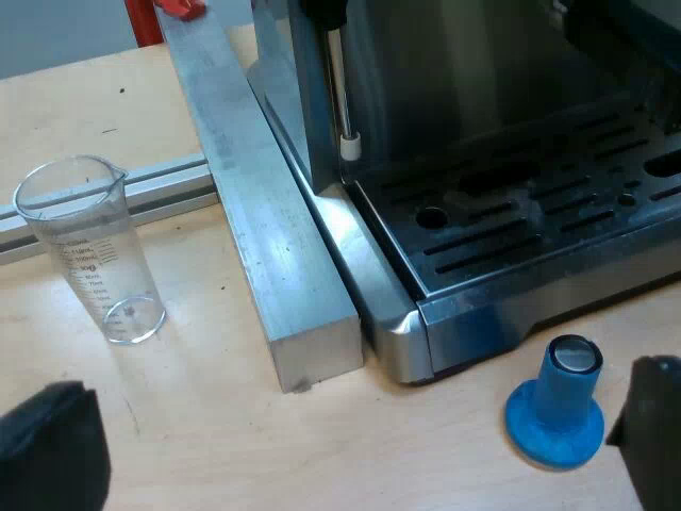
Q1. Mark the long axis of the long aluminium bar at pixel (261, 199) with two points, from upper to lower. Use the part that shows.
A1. (180, 0) and (333, 379)

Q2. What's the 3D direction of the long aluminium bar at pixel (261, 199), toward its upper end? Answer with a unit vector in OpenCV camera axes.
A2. x=-0.32, y=-0.66, z=0.68

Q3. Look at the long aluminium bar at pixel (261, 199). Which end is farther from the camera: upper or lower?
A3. The upper end

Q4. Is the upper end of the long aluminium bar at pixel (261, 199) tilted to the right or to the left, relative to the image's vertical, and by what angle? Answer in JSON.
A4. {"direction": "left", "degrees": 22}

